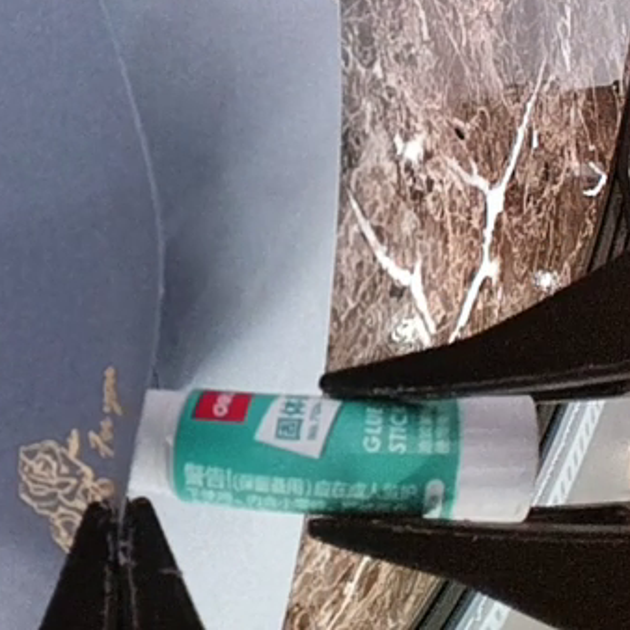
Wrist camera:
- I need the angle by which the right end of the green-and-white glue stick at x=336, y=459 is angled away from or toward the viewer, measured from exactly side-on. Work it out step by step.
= Ends: right x=537, y=459; left x=135, y=442
Axis, left to right (right, down, forward): (0.99, 0.00, -0.17)
Result: 8° toward the viewer
